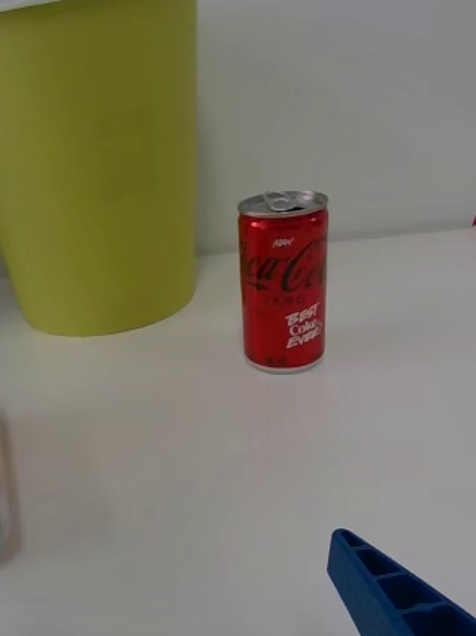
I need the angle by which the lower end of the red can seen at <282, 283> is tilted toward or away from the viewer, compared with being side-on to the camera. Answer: 23° away
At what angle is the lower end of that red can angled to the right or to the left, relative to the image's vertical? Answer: 1° right
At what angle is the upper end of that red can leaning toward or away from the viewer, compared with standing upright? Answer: 1° toward
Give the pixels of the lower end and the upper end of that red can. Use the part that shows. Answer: <284, 371> and <280, 192>
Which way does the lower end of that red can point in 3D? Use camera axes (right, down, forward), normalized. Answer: (0.06, 0.90, 0.43)
